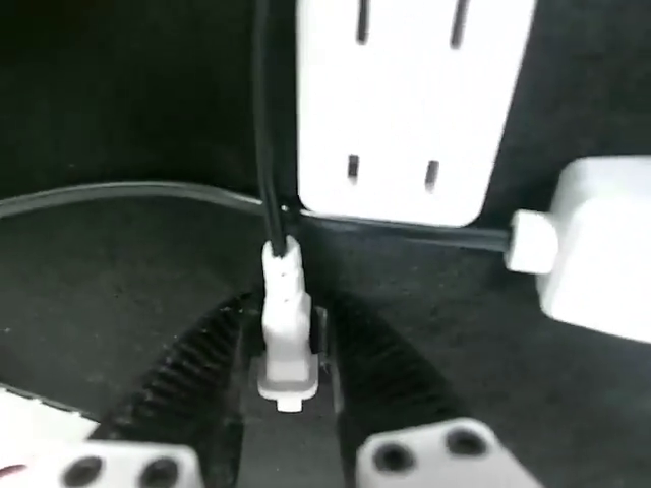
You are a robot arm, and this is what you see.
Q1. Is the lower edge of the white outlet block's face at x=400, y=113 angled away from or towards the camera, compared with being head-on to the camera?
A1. Away

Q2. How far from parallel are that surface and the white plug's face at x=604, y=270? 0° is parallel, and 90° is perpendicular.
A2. 7°

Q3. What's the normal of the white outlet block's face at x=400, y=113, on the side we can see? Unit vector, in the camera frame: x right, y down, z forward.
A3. x=-0.17, y=0.60, z=-0.78

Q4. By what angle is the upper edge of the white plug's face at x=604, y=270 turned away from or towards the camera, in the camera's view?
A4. Towards by 36°

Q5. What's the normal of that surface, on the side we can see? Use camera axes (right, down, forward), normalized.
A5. x=-0.27, y=0.54, z=-0.80

